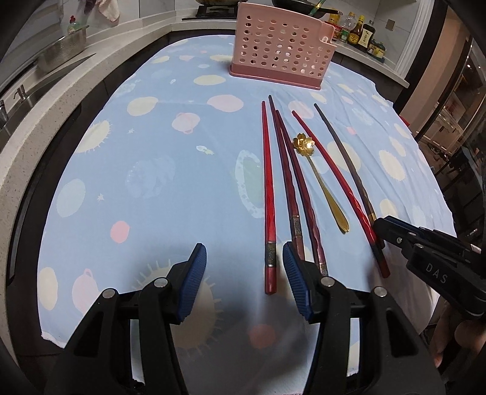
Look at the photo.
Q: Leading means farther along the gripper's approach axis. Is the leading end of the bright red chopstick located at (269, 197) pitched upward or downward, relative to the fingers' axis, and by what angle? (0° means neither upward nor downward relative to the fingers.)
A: 44 degrees up
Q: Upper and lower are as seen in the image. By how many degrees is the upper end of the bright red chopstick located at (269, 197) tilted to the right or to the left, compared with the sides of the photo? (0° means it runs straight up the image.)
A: 2 degrees left
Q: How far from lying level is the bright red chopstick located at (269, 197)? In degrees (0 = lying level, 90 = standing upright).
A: 0 degrees
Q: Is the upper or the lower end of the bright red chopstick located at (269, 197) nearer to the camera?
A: lower
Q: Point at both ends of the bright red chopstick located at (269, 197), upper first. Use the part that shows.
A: (263, 101) and (270, 294)
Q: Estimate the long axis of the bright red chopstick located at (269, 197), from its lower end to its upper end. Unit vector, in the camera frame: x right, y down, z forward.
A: [0.04, -0.86, 0.51]
